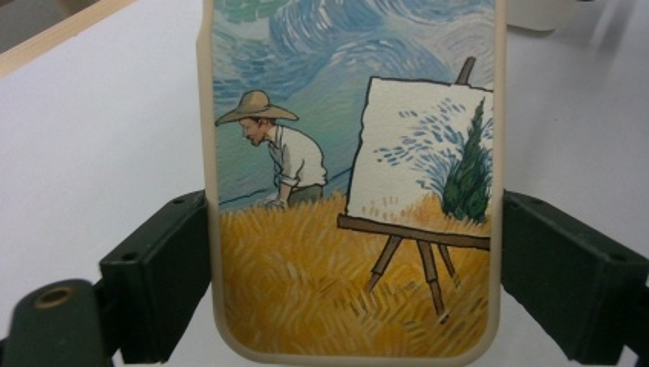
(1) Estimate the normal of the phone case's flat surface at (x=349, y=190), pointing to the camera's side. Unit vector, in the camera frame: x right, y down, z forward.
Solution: x=-0.03, y=0.04, z=-1.00
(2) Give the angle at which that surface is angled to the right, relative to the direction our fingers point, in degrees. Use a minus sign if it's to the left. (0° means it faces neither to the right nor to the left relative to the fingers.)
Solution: -2
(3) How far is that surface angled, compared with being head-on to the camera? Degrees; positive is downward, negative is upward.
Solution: 3
